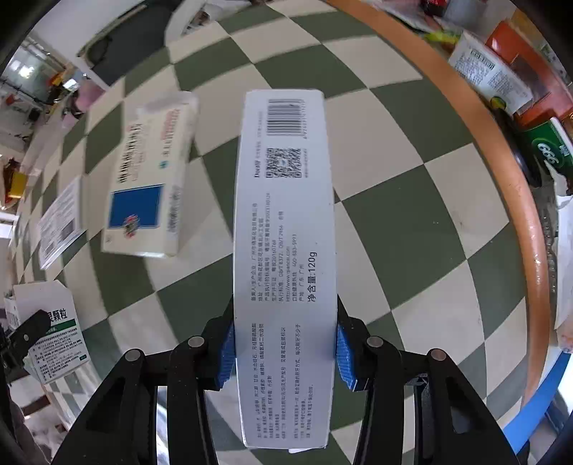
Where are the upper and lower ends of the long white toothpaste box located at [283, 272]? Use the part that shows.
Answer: [283, 88] and [284, 452]
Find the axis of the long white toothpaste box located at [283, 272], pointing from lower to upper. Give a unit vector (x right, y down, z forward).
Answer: [0.00, -0.98, 0.19]
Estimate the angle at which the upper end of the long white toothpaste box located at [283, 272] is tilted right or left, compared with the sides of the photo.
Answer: 0°
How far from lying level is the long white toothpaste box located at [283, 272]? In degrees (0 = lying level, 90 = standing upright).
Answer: 3°
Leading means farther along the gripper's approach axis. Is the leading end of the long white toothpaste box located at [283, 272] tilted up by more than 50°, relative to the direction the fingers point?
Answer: Yes
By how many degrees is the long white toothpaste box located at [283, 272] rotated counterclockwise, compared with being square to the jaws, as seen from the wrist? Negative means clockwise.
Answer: 0
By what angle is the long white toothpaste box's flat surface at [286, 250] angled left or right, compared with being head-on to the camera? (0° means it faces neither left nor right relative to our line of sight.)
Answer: 0°
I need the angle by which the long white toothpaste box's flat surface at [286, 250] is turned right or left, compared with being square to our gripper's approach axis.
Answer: Left by 1°
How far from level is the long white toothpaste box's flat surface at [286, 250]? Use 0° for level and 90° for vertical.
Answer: 5°
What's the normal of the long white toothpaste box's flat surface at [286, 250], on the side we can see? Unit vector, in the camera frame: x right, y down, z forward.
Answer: [-0.01, -0.17, -0.98]
